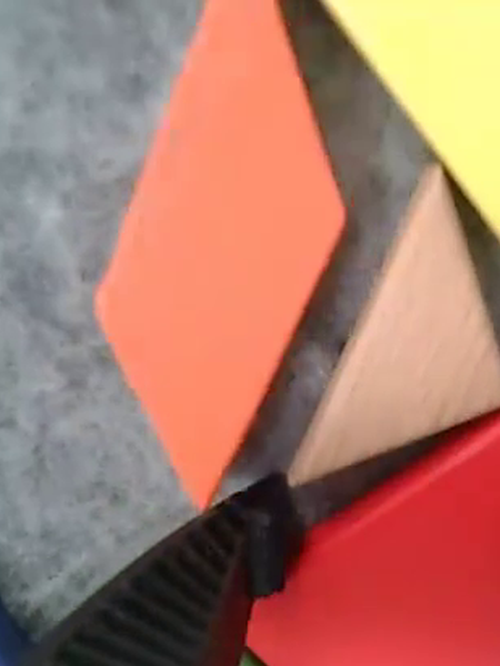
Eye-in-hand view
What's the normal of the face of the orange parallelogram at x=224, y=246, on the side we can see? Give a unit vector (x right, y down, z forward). x=-0.08, y=0.30, z=-0.95
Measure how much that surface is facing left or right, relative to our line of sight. Left by 6 deg
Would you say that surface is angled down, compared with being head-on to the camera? Yes
